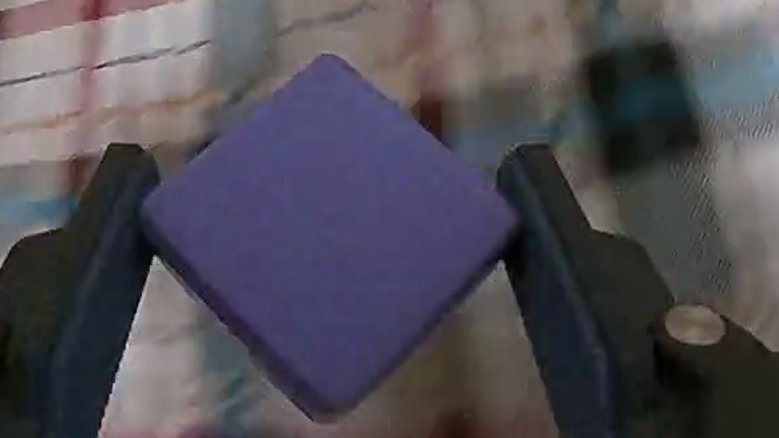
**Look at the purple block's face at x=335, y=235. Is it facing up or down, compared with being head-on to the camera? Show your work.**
Normal (right, down, forward): [0.05, -0.31, -0.95]
Result: Up.

